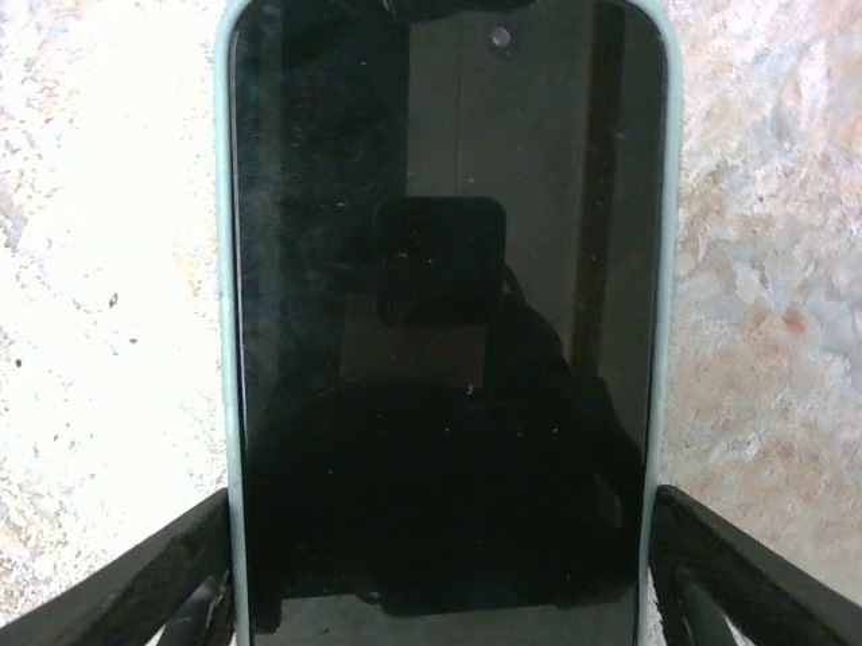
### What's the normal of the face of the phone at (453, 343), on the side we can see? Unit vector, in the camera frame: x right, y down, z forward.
(0.07, 0.07, -1.00)

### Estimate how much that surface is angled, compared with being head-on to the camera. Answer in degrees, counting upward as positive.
-6

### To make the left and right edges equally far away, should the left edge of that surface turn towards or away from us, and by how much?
turn it away from us by 6°

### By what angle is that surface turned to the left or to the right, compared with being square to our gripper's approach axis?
right by 6°

